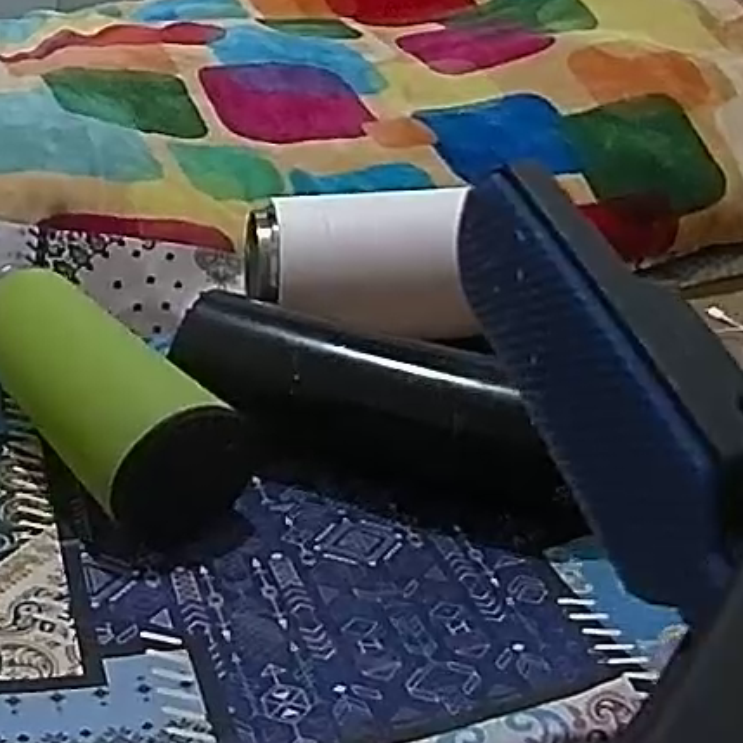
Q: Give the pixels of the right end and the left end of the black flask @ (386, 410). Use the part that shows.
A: (591, 489) and (183, 319)
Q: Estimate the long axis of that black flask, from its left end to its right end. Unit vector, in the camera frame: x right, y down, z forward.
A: [0.88, 0.40, -0.26]
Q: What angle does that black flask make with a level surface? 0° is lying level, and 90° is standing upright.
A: 7 degrees
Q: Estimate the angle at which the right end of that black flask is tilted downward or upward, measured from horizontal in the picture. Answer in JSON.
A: {"direction": "down", "degrees": 23}
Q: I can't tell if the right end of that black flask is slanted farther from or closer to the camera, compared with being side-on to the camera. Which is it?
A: closer
